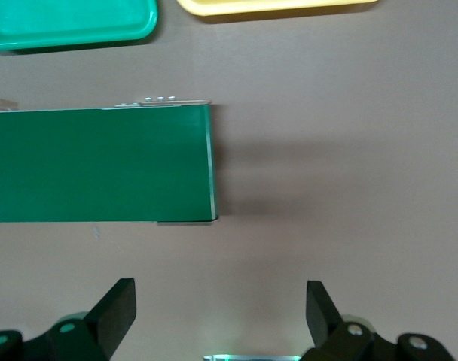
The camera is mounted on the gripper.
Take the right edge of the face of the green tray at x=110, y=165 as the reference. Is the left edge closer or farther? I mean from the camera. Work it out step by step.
Normal (right, down, forward): x=-0.08, y=0.31, z=-0.95
Result: Farther.
